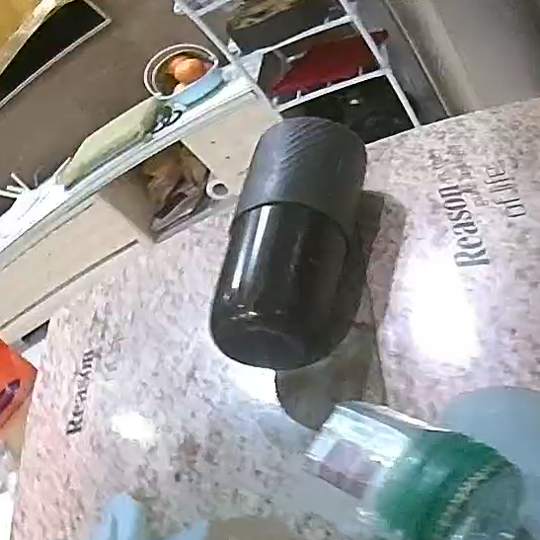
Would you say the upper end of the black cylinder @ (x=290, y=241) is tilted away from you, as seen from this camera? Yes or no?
yes
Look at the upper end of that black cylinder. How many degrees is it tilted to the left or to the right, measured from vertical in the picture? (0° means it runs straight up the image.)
12 deg to the right
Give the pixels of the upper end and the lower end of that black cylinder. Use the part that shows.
(x=317, y=118) and (x=265, y=368)
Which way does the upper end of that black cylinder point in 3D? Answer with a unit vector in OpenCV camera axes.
[0.16, -0.83, 0.53]
